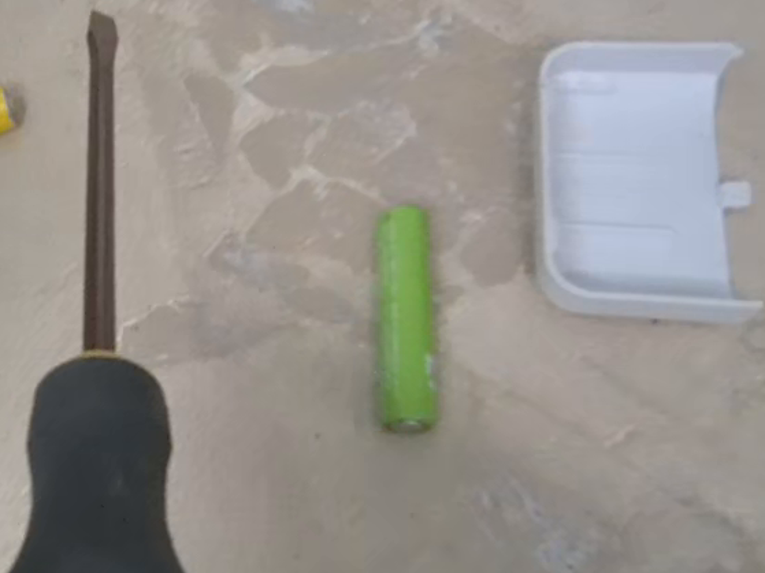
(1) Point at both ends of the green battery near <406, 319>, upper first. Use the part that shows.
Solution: <402, 205> and <409, 432>
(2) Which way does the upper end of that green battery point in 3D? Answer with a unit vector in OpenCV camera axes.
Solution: x=-0.03, y=-0.92, z=0.40
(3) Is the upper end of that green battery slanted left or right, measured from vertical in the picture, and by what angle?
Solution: 2° left.
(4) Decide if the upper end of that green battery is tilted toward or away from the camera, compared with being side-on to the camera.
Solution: Away.
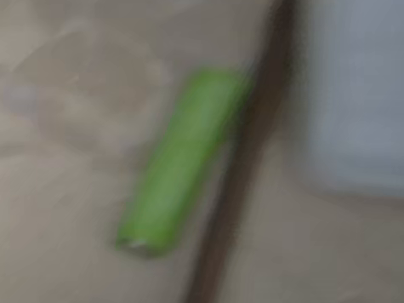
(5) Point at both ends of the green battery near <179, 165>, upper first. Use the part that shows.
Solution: <228, 69> and <136, 252>
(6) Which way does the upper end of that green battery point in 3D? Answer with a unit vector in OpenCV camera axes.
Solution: x=0.30, y=-0.83, z=0.48
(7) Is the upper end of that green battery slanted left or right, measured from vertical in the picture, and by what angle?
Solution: 27° right.
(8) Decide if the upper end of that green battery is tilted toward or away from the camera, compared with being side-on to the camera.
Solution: Away.
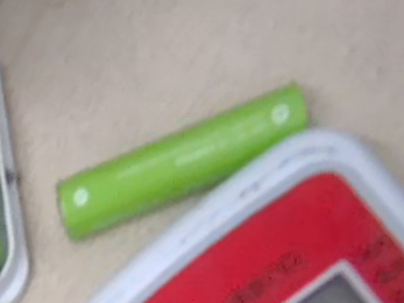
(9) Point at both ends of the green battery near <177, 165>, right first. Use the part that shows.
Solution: <307, 105> and <62, 218>
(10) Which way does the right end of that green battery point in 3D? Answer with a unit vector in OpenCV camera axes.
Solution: x=0.94, y=-0.32, z=0.15
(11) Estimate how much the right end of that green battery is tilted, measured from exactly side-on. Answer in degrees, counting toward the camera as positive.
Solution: -7
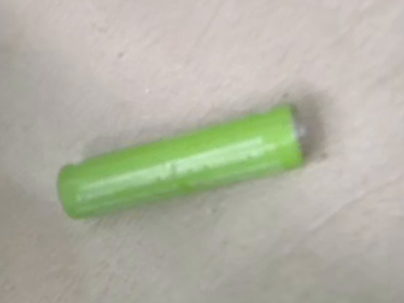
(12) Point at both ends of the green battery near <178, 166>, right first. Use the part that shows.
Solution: <307, 131> and <59, 199>
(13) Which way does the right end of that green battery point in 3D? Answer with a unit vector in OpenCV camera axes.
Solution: x=0.94, y=-0.25, z=-0.25
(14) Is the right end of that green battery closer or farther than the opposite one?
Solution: Closer.
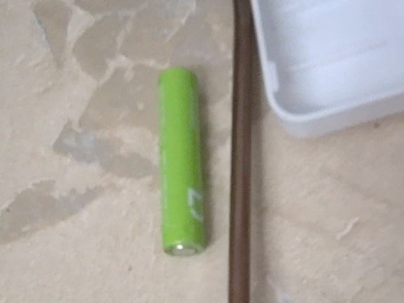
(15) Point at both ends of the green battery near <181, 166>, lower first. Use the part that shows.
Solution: <184, 255> and <177, 68>
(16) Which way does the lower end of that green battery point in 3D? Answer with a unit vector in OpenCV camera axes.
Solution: x=0.03, y=0.89, z=-0.46
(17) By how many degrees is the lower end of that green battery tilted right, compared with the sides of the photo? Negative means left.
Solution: 2
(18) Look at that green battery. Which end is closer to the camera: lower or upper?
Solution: Lower.
